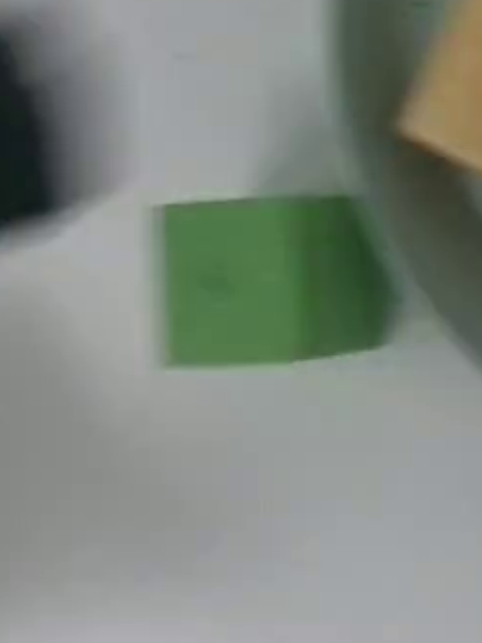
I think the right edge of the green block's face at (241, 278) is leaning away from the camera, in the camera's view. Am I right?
no

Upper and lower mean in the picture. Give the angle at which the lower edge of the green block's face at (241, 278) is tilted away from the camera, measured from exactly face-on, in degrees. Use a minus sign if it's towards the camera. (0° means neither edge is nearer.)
5

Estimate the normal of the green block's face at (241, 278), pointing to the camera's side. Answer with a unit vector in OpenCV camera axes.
(-0.53, 0.10, -0.84)

